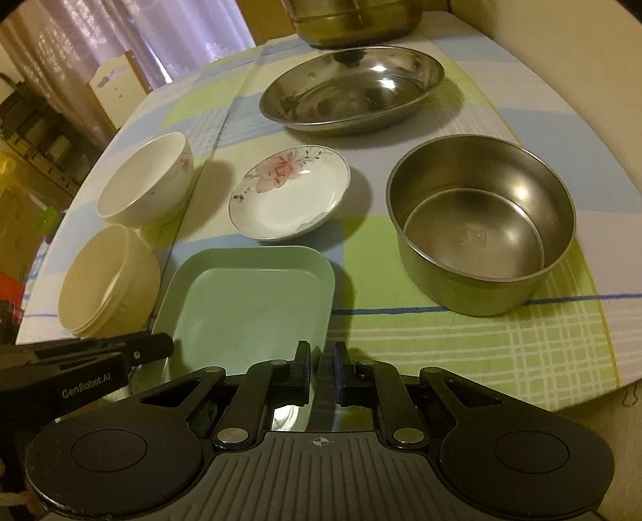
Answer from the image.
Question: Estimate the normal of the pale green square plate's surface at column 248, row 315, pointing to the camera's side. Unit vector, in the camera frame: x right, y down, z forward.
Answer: (-0.27, -0.51, -0.81)

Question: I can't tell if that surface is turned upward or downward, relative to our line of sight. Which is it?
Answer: upward

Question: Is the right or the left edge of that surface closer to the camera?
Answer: the right edge

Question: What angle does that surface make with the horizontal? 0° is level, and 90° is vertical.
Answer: 0°

